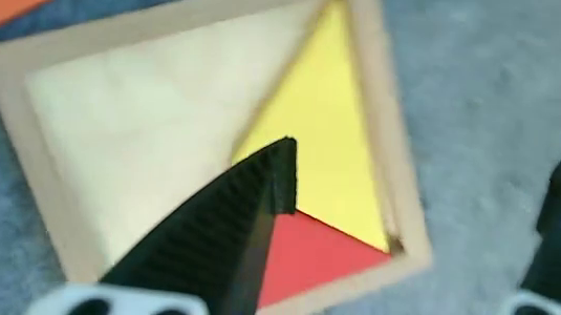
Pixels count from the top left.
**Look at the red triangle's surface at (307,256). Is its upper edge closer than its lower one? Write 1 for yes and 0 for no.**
1

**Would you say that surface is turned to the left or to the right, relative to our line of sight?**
To the right.

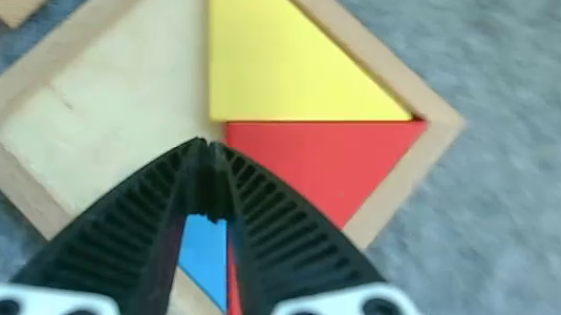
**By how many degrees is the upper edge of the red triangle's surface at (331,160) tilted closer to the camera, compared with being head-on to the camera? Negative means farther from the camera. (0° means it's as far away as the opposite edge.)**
-2

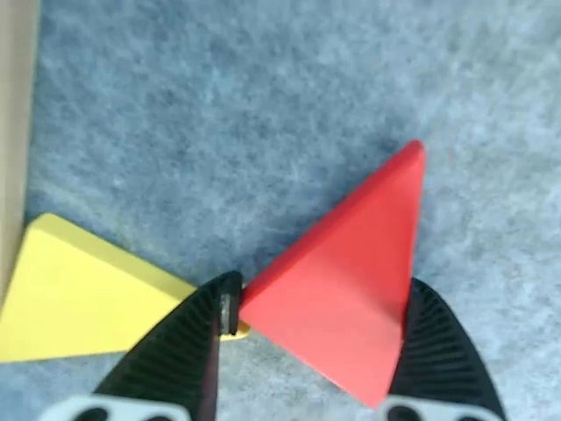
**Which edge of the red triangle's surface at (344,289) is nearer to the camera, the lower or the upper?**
The upper edge.

